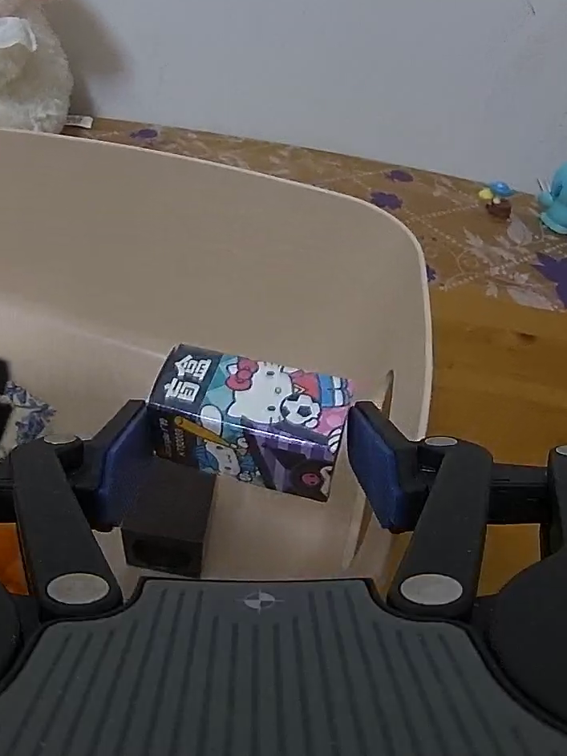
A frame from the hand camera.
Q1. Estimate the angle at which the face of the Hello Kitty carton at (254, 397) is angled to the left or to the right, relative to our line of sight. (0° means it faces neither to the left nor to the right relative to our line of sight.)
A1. 0°

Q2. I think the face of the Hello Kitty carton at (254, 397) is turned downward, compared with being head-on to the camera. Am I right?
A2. no

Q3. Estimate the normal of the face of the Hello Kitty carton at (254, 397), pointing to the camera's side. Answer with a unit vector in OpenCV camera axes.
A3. x=0.03, y=-0.61, z=-0.79

